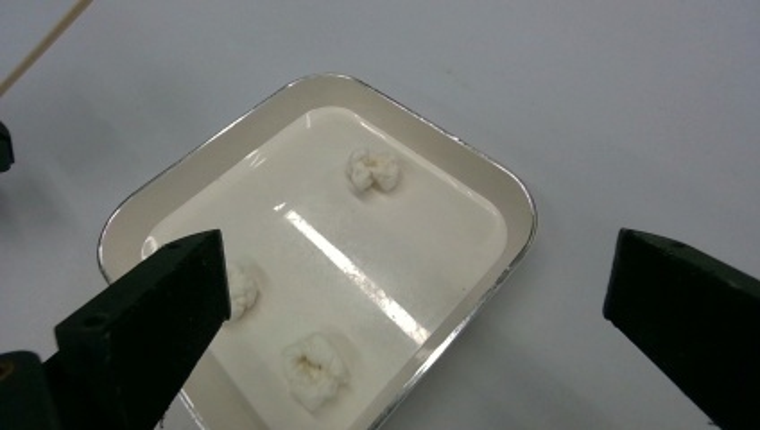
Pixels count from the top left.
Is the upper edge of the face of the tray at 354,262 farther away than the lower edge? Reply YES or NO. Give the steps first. Normal (right, down, forward): x=-0.10, y=-0.53, z=-0.84
Result: YES
